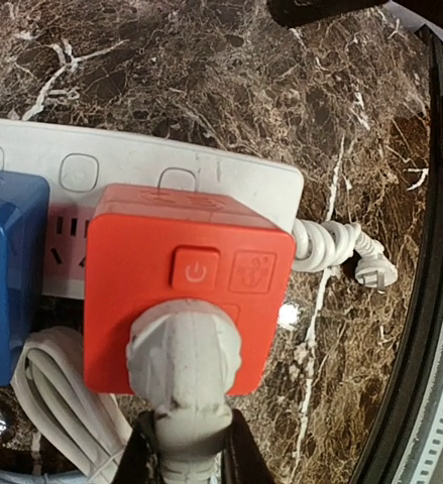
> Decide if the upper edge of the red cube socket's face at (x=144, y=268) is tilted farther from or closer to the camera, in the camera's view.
closer to the camera
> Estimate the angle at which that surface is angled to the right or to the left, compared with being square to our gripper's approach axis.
to the right by 11°
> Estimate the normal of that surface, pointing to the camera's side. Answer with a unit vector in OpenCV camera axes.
x=0.26, y=0.28, z=-0.92
